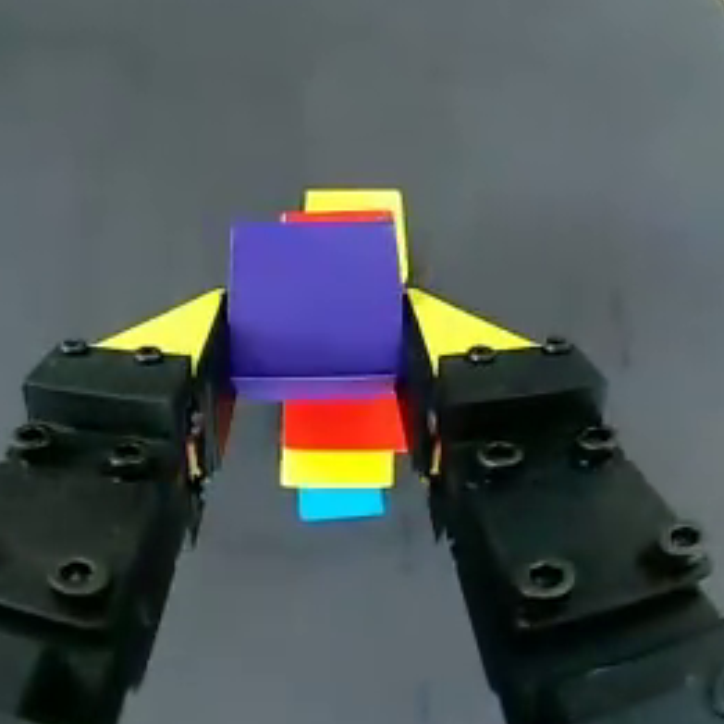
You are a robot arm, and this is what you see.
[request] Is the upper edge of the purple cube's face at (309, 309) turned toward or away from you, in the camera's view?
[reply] away
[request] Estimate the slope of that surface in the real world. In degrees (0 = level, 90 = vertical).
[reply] 7 deg
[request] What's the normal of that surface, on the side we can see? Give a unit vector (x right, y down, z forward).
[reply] [0.05, -0.25, -0.97]
